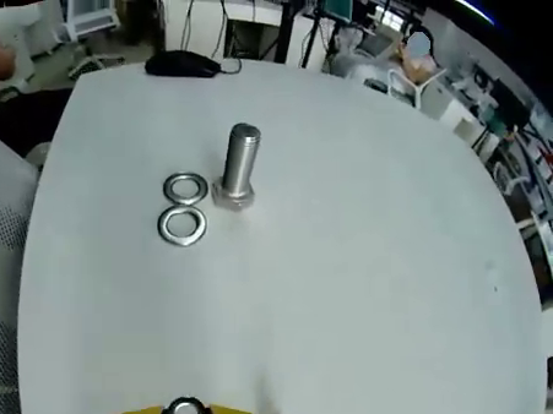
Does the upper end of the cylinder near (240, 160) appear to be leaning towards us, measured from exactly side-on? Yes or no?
Yes.
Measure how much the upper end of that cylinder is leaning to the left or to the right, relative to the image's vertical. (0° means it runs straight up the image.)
10° to the right.
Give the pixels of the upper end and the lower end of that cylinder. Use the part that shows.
(246, 123) and (233, 198)
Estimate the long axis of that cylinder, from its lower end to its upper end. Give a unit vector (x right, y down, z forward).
(0.27, -0.64, -0.72)
